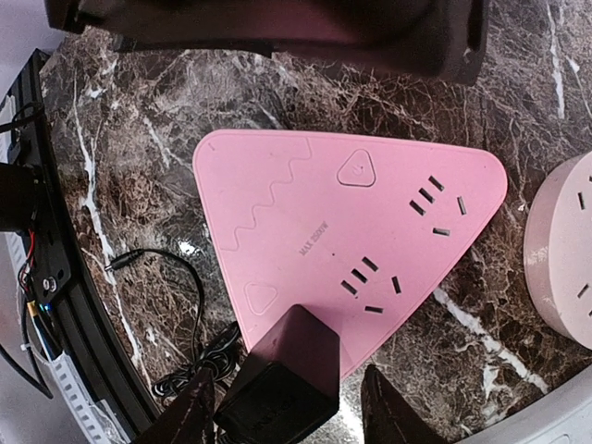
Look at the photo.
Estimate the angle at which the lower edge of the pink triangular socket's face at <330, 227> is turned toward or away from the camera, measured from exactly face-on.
Away by 3 degrees
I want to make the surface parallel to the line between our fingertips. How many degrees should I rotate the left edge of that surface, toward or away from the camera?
Turn it toward the camera by 9 degrees
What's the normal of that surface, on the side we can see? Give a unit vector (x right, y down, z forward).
(-0.14, 0.03, -0.99)
